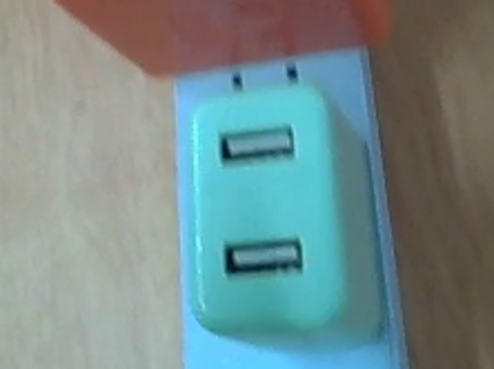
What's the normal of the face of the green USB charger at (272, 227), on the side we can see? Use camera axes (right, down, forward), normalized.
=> [-0.26, -0.19, -0.95]
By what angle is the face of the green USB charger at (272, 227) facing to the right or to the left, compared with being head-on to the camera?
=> to the left by 14°
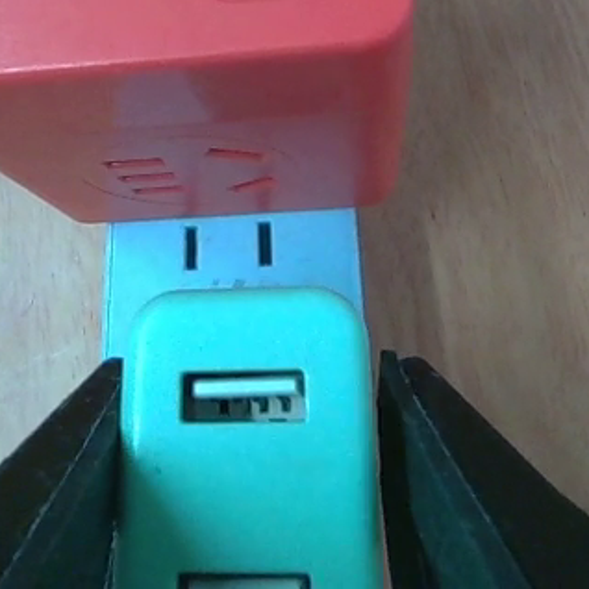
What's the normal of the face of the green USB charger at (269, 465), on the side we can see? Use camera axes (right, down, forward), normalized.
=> [-0.07, -0.07, -0.99]
